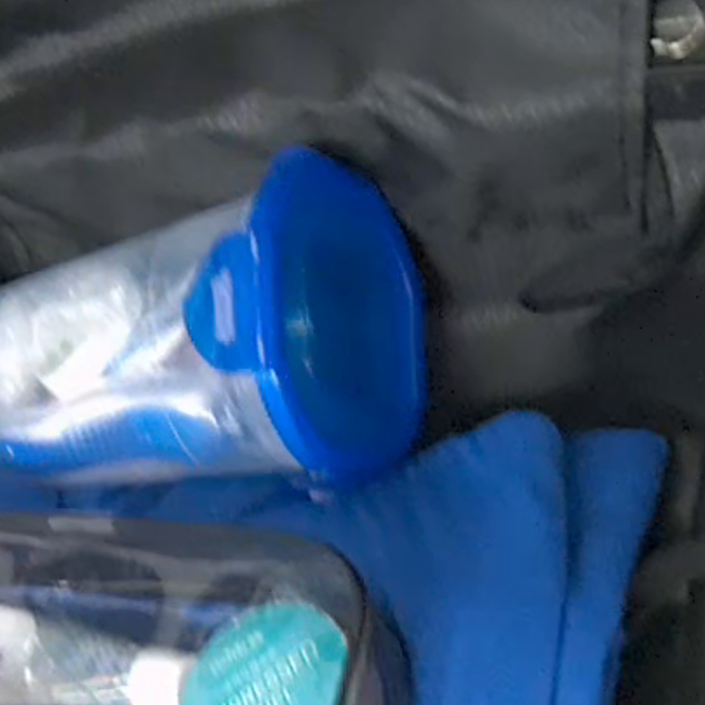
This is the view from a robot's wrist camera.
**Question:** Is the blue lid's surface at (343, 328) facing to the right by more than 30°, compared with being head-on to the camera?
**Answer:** Yes

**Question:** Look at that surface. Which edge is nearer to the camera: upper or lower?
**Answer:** Lower

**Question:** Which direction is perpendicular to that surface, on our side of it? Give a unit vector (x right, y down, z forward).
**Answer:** (0.78, -0.19, -0.59)

